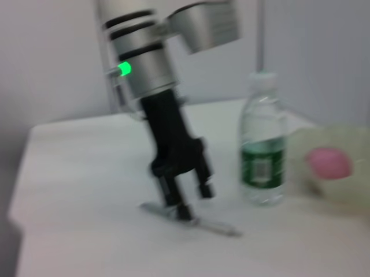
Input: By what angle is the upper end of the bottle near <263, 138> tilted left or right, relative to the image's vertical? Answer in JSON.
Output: {"direction": "right", "degrees": 1}
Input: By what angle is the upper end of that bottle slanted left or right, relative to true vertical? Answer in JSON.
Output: {"direction": "left", "degrees": 2}
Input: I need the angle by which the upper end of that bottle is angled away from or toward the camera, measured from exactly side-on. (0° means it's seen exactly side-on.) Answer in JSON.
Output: {"direction": "toward", "degrees": 17}
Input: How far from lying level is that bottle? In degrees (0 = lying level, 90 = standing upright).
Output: 84°
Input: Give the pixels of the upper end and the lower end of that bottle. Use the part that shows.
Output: <264, 72> and <262, 205>
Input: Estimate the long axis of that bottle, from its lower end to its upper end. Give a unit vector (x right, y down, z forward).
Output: x=-0.05, y=-0.96, z=-0.28
